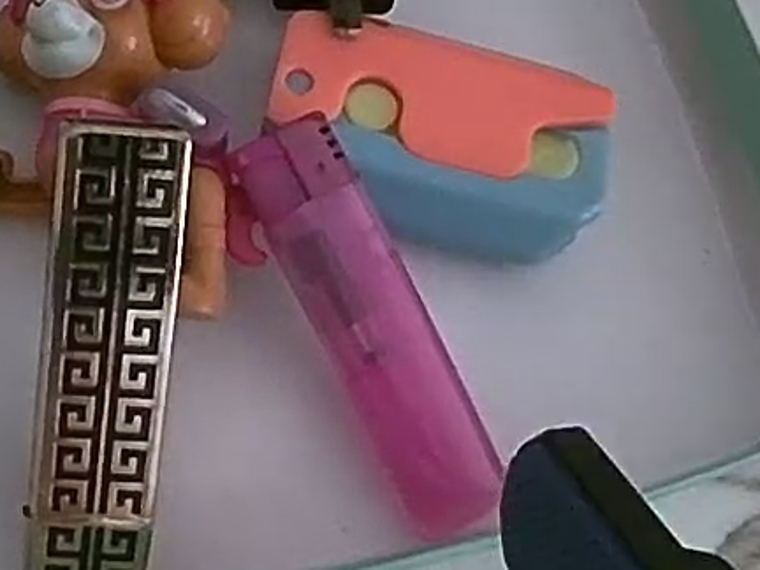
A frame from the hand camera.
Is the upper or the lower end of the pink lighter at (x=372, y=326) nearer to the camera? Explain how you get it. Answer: Ends: upper (x=265, y=128); lower (x=473, y=526)
Axis, lower to upper (right, down, forward): [-0.47, -0.87, -0.15]
Result: Upper.
